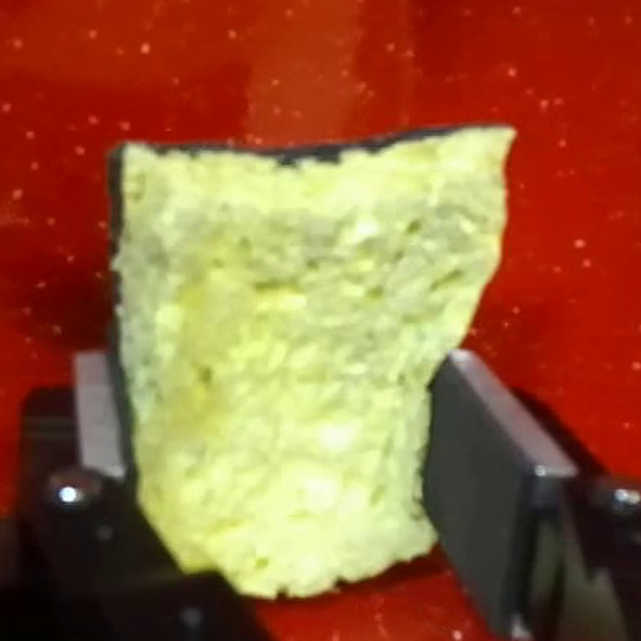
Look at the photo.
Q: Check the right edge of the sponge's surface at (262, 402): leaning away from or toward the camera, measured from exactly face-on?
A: away from the camera
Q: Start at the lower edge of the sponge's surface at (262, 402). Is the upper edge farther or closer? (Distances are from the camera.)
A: closer
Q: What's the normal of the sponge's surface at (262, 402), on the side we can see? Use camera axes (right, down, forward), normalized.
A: x=0.31, y=0.29, z=-0.91
